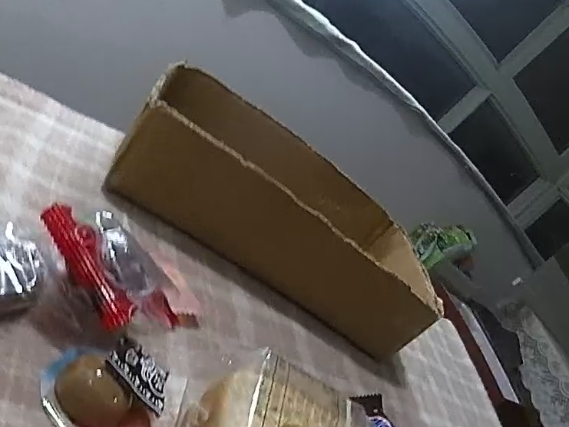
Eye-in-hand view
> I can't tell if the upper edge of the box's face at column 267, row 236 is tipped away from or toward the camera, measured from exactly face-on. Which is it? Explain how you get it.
Normal (right, down, forward): x=0.01, y=0.49, z=-0.87
Result: toward the camera
